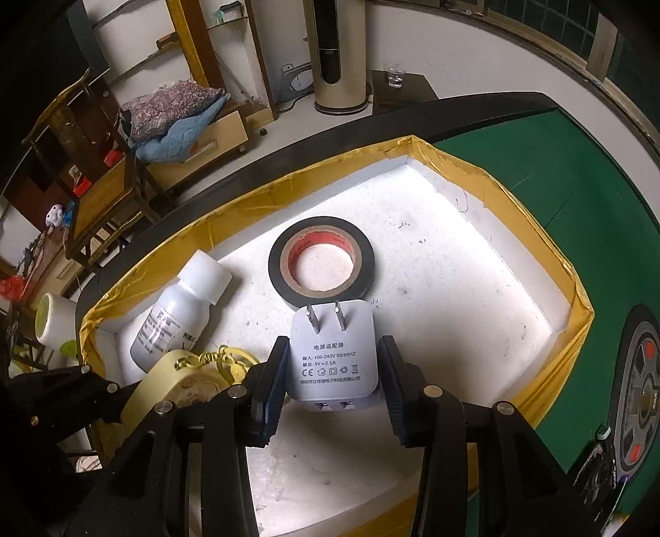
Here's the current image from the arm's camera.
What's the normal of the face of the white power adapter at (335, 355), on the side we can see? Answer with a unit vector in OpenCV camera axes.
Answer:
(-0.15, -0.60, -0.79)
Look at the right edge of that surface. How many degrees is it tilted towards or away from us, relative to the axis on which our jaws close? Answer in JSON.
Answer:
{"direction": "towards", "degrees": 8}
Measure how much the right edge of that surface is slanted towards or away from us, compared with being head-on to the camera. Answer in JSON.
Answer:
{"direction": "towards", "degrees": 8}
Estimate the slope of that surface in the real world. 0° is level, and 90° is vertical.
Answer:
12 degrees
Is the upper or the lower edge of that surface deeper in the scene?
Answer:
upper
